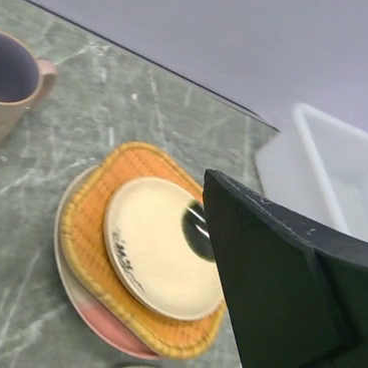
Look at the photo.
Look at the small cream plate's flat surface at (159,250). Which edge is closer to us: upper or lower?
lower
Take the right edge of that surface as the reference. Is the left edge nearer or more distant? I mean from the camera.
nearer
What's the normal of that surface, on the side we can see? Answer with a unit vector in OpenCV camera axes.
x=0.62, y=-0.46, z=-0.64
